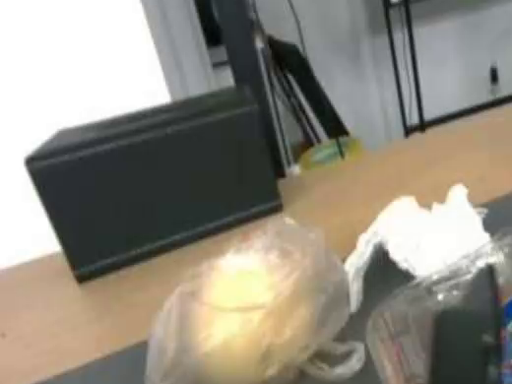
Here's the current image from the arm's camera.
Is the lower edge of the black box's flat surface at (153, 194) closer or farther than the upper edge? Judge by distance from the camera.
Farther
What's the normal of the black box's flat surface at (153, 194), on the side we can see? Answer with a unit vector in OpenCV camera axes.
[0.06, 0.24, -0.97]
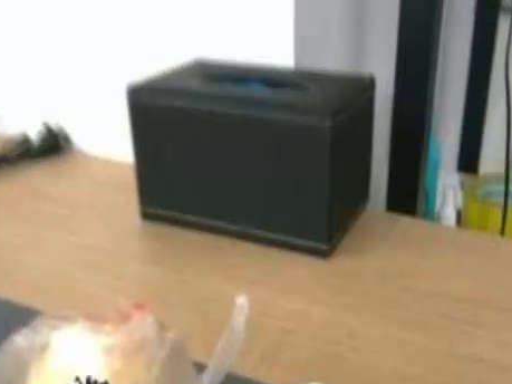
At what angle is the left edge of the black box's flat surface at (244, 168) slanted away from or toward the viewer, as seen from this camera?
Away by 30°
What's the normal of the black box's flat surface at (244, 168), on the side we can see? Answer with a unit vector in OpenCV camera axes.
[-0.46, 0.29, -0.84]
